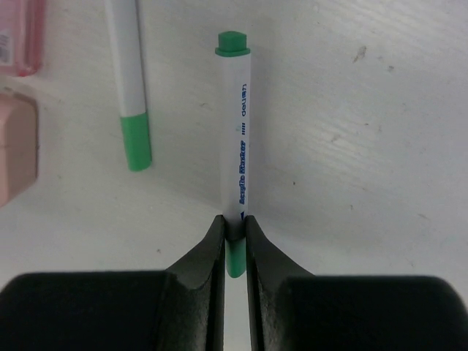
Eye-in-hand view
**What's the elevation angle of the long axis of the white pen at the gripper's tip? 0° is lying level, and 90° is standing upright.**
2°.

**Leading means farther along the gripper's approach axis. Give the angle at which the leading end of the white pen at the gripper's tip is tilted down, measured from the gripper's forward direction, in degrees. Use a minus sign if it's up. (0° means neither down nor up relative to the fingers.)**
-72

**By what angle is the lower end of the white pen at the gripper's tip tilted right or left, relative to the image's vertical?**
0°.

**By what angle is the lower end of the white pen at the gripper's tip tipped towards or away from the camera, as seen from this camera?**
34° away from the camera.

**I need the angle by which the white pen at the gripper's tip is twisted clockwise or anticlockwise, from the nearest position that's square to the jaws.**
0°.

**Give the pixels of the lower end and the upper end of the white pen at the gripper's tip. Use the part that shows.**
(235, 277) and (234, 31)

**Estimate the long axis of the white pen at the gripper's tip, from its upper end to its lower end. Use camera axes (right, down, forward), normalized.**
x=0.01, y=0.85, z=0.52

